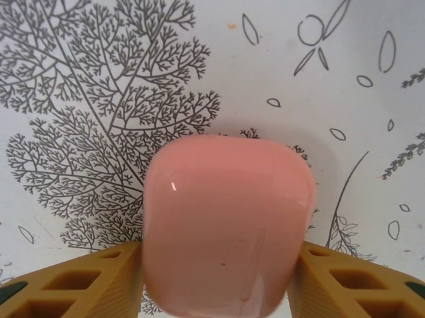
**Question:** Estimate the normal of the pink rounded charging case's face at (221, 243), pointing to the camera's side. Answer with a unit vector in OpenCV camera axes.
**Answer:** (0.00, 0.37, -0.93)

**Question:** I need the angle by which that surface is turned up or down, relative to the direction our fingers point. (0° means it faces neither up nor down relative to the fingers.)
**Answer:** 4° up.

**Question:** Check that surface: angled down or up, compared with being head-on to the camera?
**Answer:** Down.

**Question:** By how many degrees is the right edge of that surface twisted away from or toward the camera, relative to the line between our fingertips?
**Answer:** 0°.

